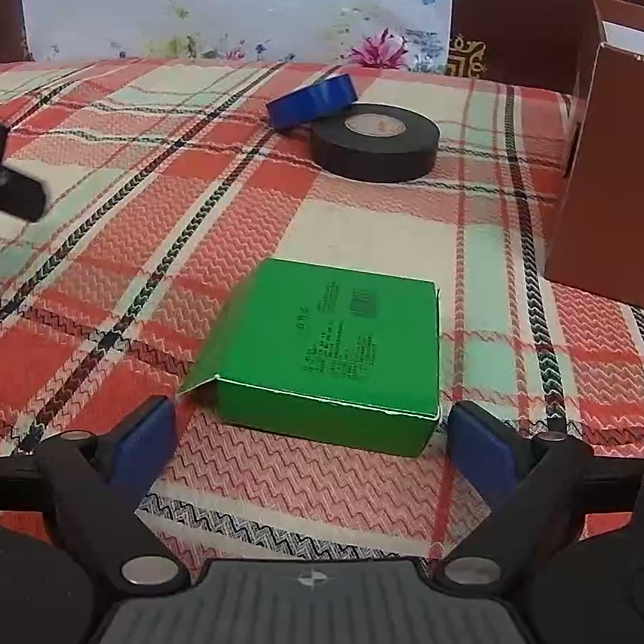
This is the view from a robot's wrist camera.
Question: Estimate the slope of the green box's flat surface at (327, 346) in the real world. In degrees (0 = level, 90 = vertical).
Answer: 3 degrees.

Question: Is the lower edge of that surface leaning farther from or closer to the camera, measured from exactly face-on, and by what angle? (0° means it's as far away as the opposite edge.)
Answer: Closer to the camera by 43 degrees.

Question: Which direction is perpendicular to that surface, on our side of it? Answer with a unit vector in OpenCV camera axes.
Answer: x=0.06, y=-0.72, z=-0.69

